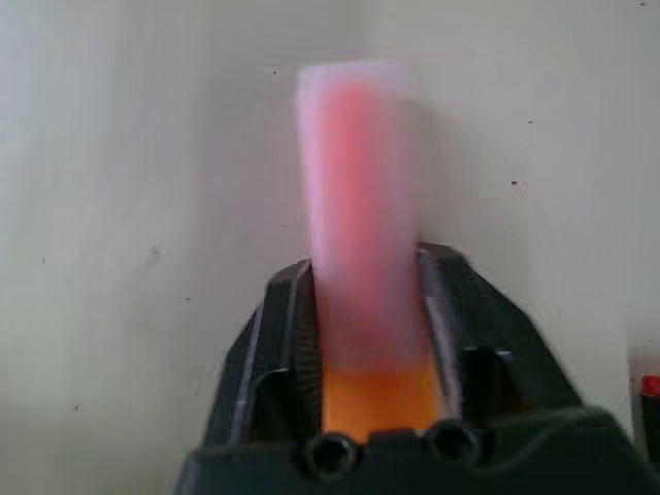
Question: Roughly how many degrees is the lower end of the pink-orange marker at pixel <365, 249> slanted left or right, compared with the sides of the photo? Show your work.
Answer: Ends: lower <386, 438>; upper <344, 62>
Result: right by 6°

